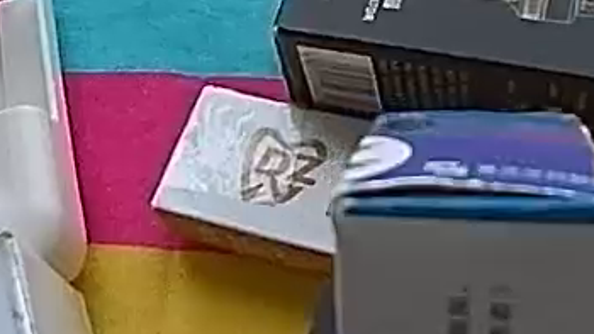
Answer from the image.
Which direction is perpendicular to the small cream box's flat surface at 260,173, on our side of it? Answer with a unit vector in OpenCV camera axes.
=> [-0.20, -0.48, -0.85]
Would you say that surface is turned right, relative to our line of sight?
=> No
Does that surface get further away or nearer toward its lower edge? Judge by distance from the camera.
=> Nearer
